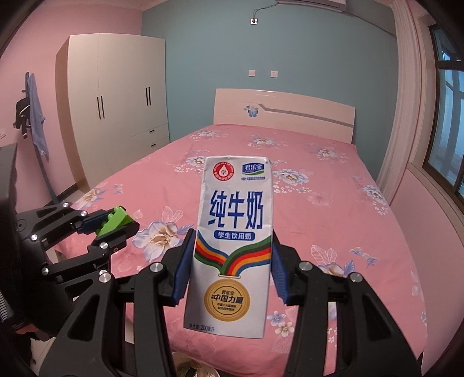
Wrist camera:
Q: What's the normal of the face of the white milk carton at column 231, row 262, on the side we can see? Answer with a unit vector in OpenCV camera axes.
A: [-0.13, -0.40, -0.91]
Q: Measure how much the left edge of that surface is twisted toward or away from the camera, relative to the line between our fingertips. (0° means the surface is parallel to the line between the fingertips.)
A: Away by 8°
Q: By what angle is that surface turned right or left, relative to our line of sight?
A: Left by 7°
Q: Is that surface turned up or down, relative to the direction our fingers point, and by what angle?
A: Up by 38°
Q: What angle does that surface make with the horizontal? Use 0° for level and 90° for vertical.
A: 35°
